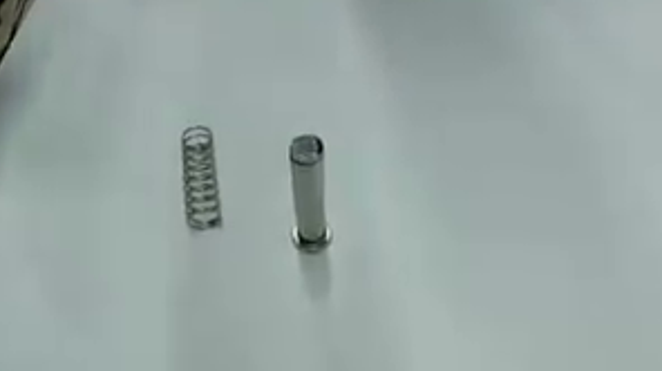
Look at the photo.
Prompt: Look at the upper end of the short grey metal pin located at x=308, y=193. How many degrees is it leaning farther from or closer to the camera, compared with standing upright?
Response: 0 degrees

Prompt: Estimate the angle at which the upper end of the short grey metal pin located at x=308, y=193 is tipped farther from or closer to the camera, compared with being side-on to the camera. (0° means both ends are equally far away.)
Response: Closer to the camera by 55 degrees

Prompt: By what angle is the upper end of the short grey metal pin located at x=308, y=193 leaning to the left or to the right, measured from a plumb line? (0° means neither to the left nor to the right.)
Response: 0 degrees

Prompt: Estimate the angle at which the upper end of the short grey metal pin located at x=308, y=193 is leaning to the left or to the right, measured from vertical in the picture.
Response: To the left by 3 degrees

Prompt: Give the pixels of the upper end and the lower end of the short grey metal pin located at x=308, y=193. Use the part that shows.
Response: x=305, y=135 and x=312, y=251

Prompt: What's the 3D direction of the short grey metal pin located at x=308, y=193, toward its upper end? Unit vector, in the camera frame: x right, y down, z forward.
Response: x=0.01, y=-0.60, z=-0.80

